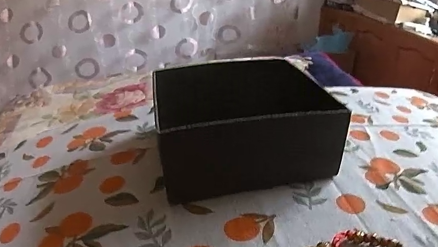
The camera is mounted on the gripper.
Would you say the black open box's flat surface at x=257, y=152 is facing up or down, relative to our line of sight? down
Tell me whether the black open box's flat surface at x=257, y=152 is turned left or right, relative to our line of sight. right
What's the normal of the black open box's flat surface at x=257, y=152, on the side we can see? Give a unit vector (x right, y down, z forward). (0.20, 0.44, -0.87)
